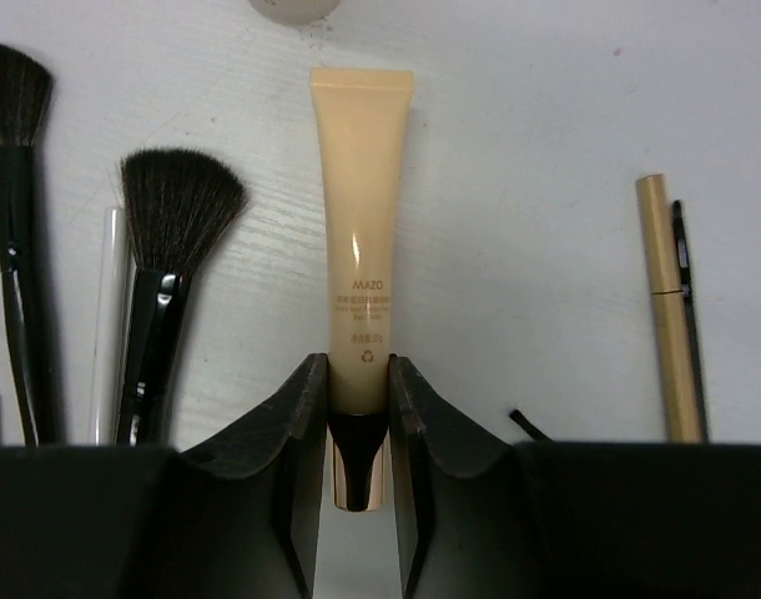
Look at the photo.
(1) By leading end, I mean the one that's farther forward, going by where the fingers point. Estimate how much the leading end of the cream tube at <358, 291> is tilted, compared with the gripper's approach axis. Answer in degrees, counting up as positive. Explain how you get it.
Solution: Ends: upper <360, 69>; lower <356, 511>
Axis, lower to upper (right, down, forward): x=0.01, y=-1.00, z=0.01
Fingers: x=-0.02, y=-0.76, z=0.65
Result: 41
